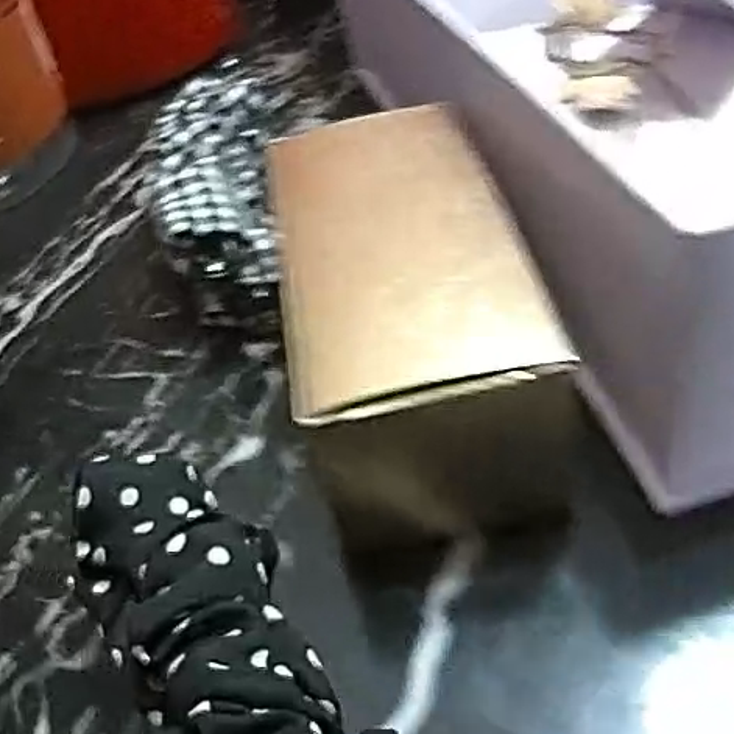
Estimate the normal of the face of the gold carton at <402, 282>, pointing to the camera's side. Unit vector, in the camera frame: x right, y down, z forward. x=-0.18, y=-0.74, z=-0.65
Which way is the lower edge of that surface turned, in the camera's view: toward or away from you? Toward
